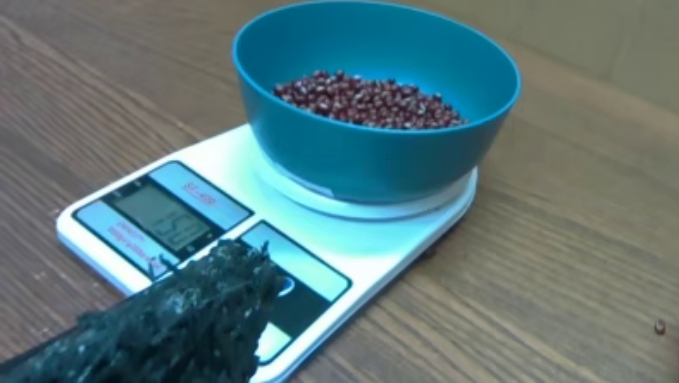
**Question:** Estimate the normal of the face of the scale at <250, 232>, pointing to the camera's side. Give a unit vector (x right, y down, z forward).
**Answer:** x=0.01, y=-0.72, z=-0.69

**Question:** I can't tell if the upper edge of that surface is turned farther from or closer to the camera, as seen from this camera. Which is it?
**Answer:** Farther from the camera.

